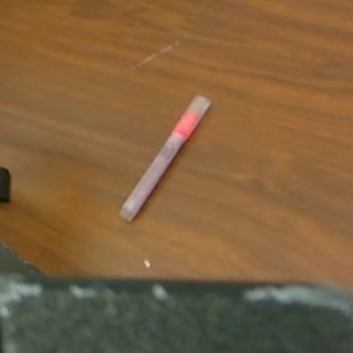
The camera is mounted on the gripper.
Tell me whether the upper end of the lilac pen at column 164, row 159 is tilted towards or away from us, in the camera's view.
Away from us
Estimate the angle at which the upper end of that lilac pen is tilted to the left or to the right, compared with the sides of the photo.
To the right by 34 deg
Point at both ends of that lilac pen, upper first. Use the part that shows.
column 205, row 97 and column 123, row 218
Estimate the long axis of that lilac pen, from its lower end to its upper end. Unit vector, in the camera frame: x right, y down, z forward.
x=0.49, y=-0.78, z=0.39
